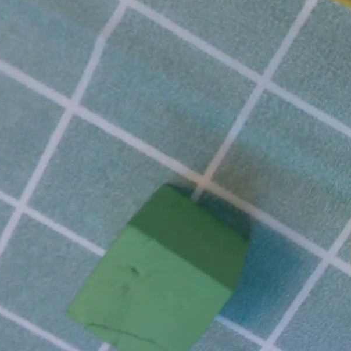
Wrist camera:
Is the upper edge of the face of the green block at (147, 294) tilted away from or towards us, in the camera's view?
towards us
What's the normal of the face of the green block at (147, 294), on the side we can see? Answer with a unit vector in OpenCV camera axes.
x=-0.28, y=0.24, z=-0.93
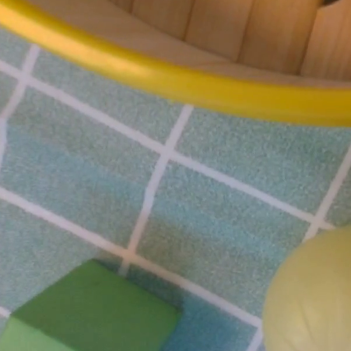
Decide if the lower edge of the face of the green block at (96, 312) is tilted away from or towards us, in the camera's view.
towards us
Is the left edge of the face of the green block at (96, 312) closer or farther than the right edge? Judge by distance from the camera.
closer
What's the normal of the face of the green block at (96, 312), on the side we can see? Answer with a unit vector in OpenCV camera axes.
x=0.36, y=-0.80, z=-0.47
